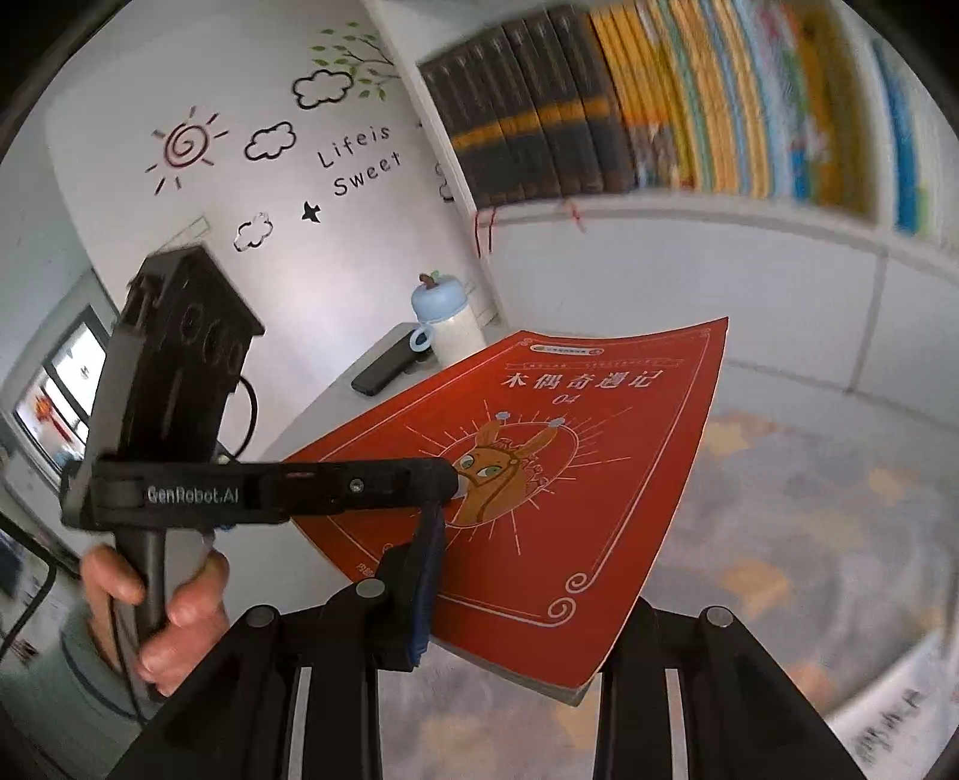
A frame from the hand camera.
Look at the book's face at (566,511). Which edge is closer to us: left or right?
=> The right edge.
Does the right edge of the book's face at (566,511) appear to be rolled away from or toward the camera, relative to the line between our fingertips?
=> Toward the camera.
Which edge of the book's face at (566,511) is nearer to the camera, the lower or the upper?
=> The lower edge.
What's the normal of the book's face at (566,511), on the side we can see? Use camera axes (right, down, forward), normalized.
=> (-0.34, -0.85, -0.40)
